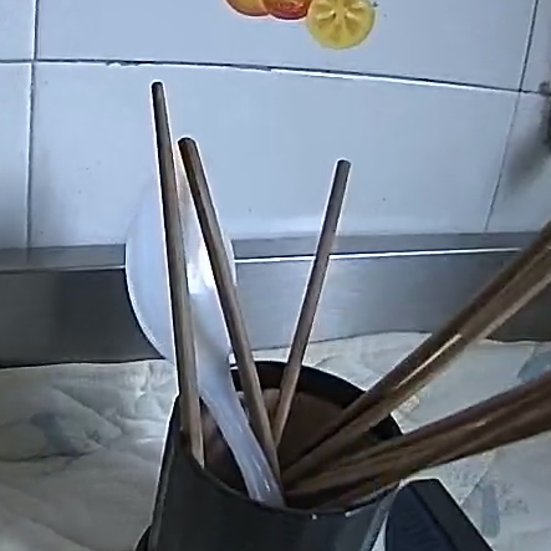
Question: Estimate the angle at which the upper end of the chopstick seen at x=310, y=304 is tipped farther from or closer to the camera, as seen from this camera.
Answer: Farther by 15°.

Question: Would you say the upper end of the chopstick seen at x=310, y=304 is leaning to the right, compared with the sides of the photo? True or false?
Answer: True.

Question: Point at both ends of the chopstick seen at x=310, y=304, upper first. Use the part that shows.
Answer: x=344, y=160 and x=270, y=448

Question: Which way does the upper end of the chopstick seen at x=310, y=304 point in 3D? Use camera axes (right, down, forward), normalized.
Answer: x=0.25, y=-0.93, z=0.27

